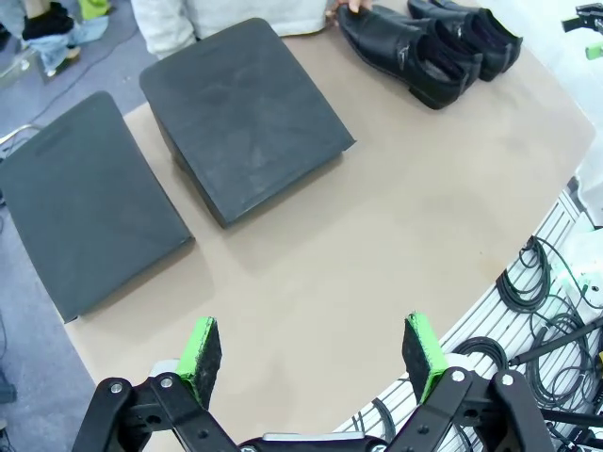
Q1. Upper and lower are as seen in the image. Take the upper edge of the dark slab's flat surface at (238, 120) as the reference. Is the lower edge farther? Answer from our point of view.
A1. nope

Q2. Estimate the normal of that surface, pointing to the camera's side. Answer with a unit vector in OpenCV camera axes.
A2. x=0.25, y=-0.08, z=-0.97

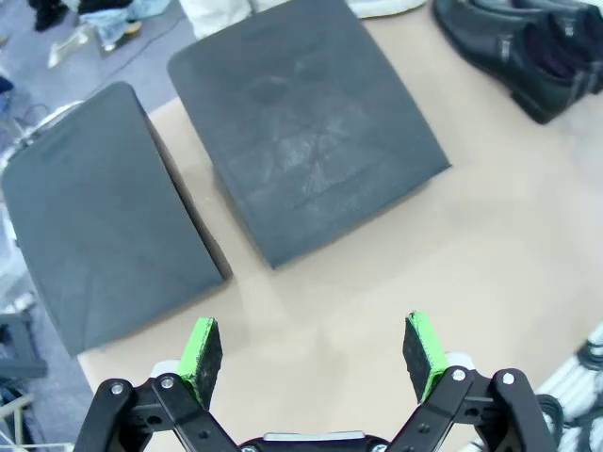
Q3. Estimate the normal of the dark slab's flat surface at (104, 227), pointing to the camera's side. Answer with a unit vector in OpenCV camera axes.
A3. x=0.09, y=-0.01, z=-1.00

